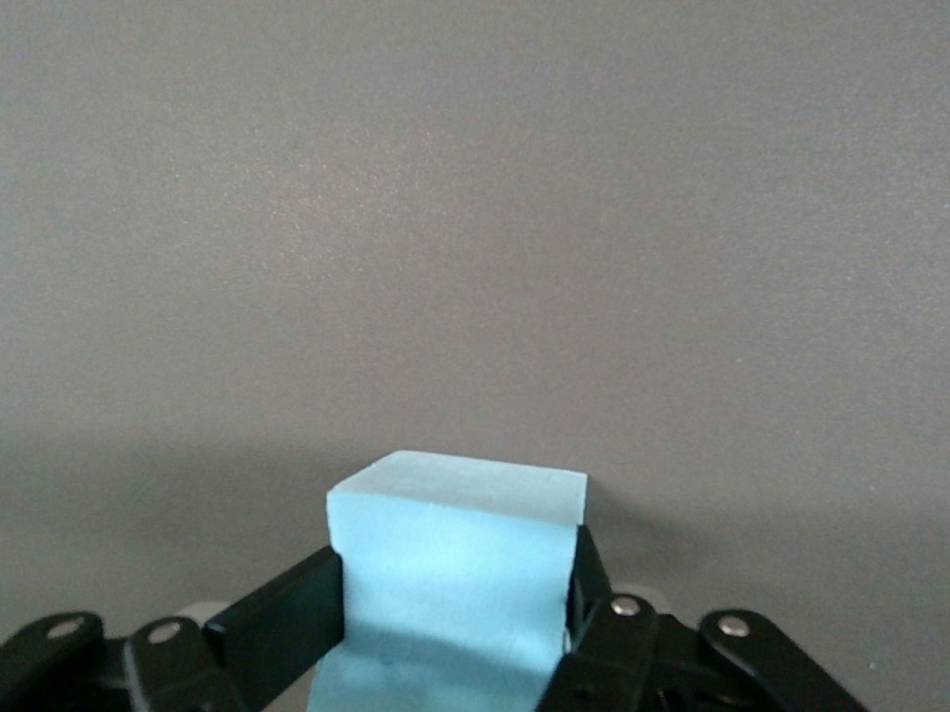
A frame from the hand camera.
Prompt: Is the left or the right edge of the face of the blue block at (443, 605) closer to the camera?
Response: Right.

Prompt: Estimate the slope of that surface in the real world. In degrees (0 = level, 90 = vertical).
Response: 1°.

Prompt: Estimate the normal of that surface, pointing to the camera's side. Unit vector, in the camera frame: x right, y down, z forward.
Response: (-0.17, 0.01, -0.99)

